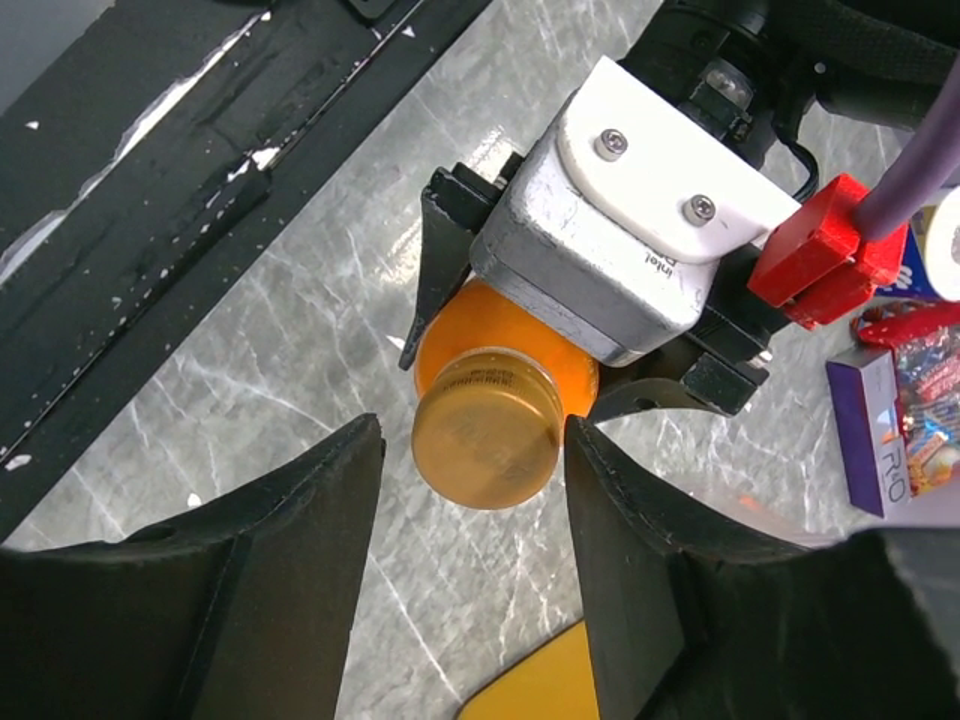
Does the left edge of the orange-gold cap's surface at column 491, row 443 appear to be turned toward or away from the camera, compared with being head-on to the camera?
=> Away from the camera
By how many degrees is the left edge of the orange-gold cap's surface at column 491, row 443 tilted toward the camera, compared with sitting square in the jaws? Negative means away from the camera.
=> -7
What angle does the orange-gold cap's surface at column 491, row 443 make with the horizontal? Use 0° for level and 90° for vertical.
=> 34°
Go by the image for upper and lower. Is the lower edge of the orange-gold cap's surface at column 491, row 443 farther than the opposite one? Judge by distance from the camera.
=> Yes
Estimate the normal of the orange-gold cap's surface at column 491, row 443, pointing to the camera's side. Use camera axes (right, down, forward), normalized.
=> x=-0.15, y=0.43, z=-0.89
